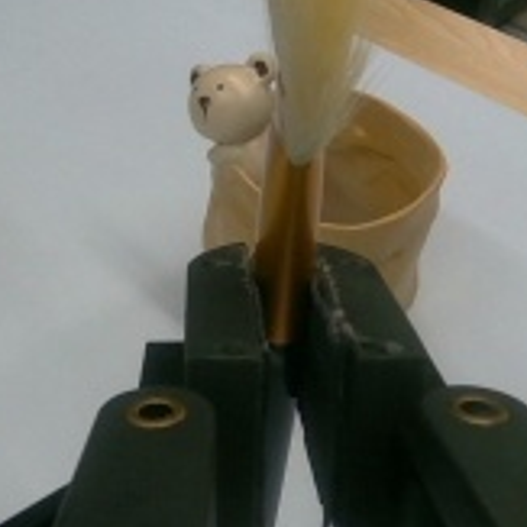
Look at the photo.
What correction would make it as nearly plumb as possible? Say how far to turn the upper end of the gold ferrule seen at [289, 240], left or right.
turn it 3 degrees left
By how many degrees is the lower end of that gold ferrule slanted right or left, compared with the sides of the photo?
6 degrees left
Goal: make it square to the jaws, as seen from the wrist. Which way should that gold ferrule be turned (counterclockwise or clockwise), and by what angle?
turn it 3 degrees counterclockwise
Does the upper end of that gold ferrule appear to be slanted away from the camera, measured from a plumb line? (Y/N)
Y
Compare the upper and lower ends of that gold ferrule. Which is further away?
lower
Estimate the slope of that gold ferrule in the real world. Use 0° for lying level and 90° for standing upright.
61 degrees
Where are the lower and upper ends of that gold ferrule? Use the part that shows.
[278, 344] and [300, 132]
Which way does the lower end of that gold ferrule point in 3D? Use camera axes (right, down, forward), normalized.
x=-0.08, y=0.95, z=0.30
